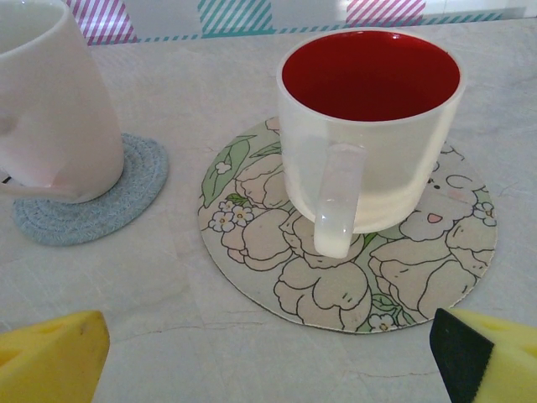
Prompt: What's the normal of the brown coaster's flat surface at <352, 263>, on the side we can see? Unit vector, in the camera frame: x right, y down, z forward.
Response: x=-0.08, y=-0.64, z=-0.77

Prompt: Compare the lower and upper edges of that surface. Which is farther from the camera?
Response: upper

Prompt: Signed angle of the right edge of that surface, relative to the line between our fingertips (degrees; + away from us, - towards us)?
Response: -4

